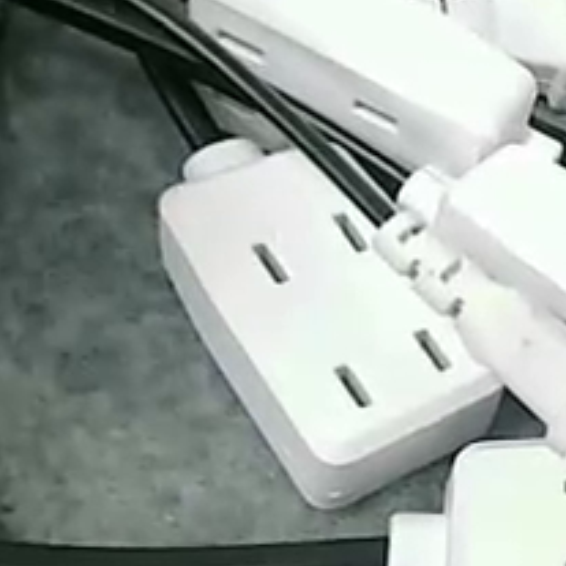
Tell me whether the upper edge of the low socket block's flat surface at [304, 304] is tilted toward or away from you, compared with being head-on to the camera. Away.
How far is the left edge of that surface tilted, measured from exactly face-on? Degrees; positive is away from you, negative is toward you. 4
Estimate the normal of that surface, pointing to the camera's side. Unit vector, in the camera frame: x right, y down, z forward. [-0.07, -0.45, -0.89]
